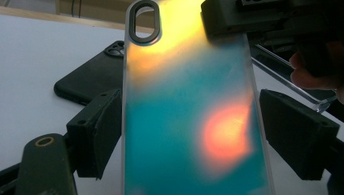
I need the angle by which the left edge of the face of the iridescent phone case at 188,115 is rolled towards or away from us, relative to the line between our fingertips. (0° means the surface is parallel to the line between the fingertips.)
2 deg away
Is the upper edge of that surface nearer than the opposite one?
no
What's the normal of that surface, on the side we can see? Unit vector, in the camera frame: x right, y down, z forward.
(-0.03, -0.25, -0.97)
